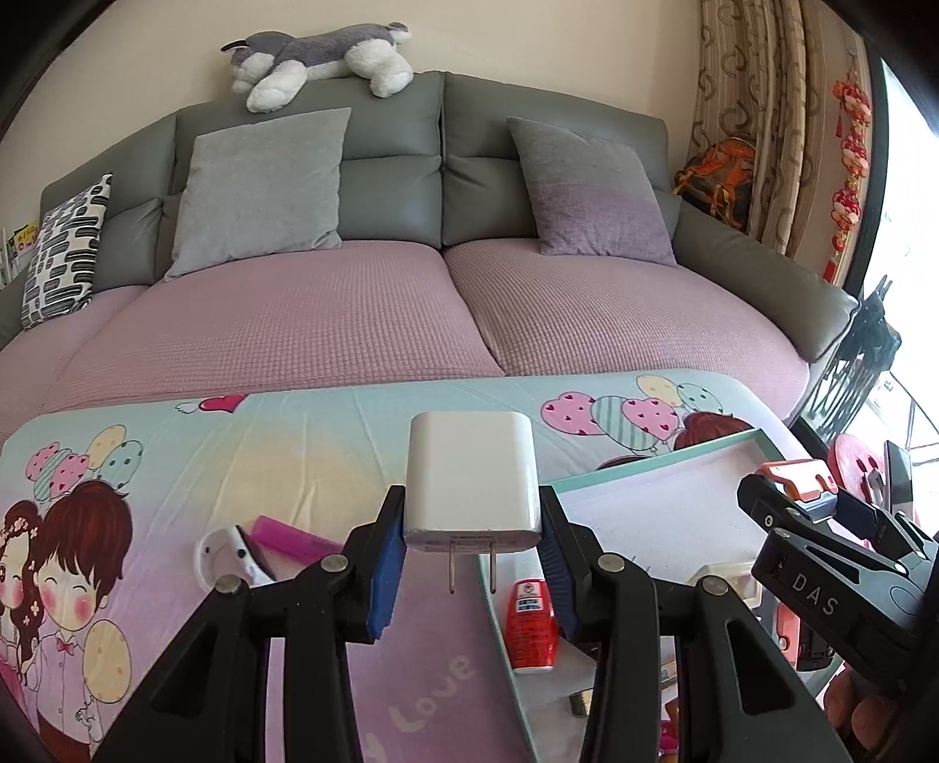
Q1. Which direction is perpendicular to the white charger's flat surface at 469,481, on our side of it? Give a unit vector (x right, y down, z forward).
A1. [0.07, -0.62, -0.78]

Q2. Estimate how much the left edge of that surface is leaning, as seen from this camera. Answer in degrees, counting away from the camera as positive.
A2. -4

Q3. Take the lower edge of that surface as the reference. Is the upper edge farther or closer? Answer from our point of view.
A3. farther

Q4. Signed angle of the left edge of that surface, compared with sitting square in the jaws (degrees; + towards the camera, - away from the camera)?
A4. 3

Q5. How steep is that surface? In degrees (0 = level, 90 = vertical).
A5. 14 degrees

